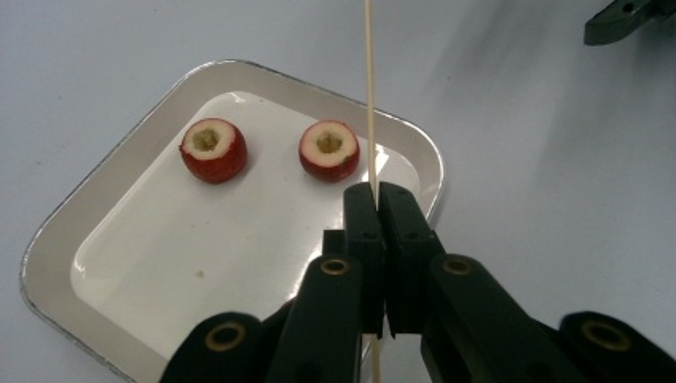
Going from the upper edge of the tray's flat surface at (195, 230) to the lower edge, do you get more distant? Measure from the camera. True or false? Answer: false
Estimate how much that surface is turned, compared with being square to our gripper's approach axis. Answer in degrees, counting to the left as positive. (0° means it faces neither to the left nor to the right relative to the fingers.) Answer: 4
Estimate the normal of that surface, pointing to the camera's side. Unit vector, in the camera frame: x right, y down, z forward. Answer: [-0.04, -0.45, -0.89]
